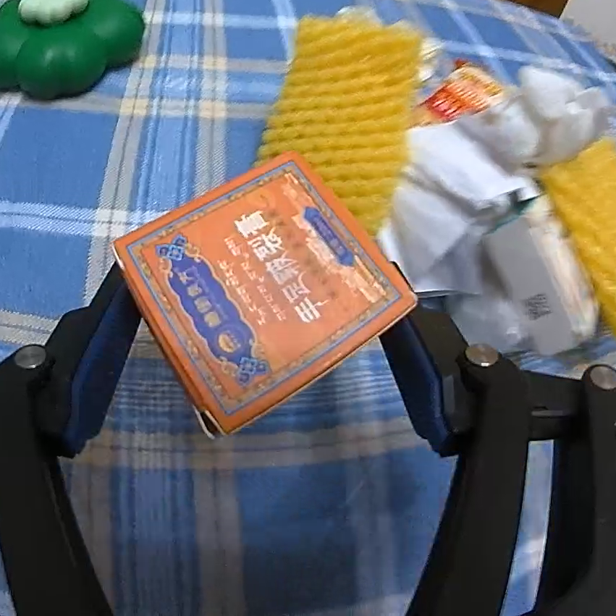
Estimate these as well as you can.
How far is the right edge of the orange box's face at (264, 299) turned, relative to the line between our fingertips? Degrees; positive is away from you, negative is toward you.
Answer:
4
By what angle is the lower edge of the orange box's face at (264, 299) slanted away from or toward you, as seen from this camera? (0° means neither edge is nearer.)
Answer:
15 degrees toward.
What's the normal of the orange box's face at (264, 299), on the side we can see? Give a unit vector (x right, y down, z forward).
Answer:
[0.19, -0.24, -0.95]
